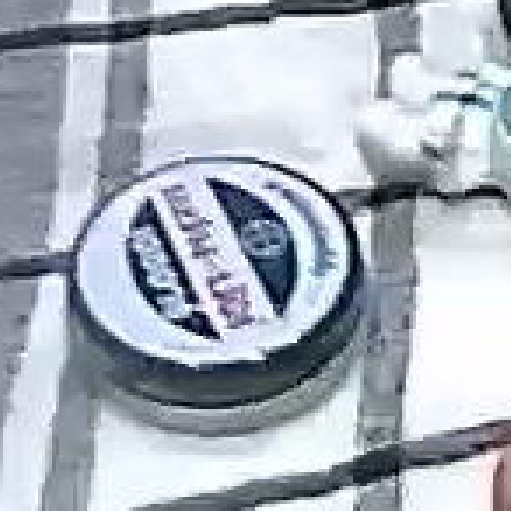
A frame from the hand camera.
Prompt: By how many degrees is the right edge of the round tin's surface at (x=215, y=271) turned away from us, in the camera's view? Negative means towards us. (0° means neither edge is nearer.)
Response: -5

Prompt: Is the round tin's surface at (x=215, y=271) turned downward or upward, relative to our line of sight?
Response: Up.

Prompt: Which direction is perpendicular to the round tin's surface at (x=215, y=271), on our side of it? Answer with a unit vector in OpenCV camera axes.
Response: [-0.05, -0.62, -0.78]

